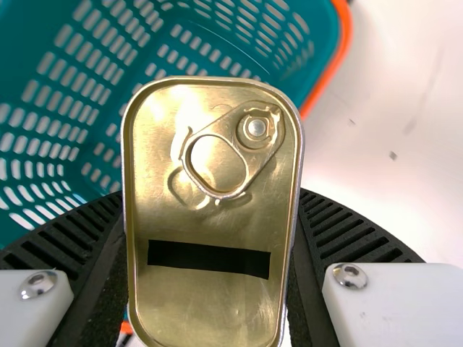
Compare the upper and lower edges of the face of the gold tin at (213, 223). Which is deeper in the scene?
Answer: the lower edge
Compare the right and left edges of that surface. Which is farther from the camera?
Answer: the left edge
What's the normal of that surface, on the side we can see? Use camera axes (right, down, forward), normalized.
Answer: [-0.08, 0.14, -0.99]
